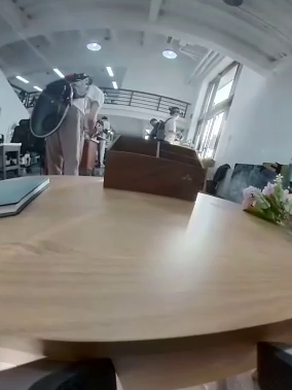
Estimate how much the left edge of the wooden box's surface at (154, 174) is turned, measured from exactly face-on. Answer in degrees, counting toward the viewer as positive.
3
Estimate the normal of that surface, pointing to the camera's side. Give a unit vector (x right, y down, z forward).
(0.00, 0.17, -0.99)
